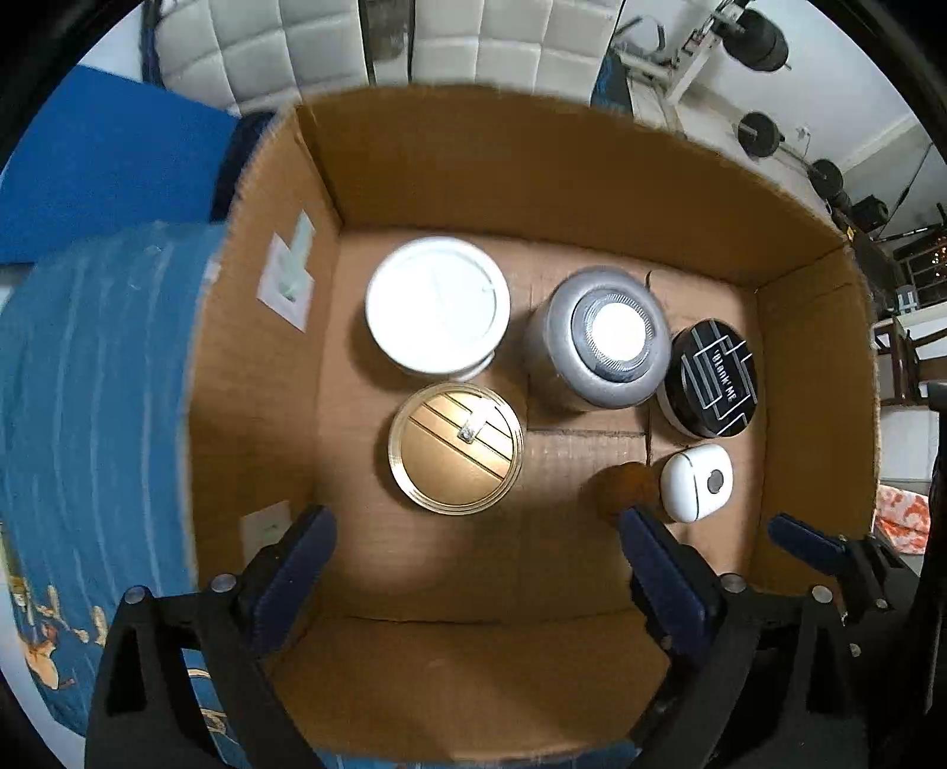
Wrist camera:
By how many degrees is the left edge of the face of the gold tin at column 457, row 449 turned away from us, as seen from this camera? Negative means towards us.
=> -4
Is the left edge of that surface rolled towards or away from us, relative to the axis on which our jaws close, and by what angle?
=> 6 deg towards
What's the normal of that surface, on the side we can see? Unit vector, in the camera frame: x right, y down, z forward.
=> [0.11, -0.10, -0.99]
